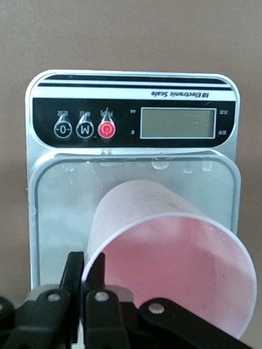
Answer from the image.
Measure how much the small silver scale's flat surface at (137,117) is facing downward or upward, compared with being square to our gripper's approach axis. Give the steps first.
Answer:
Normal (right, down, forward): x=0.20, y=0.23, z=-0.95
Fingers: x=-0.07, y=-0.17, z=0.98
Result: Down by 4 degrees.
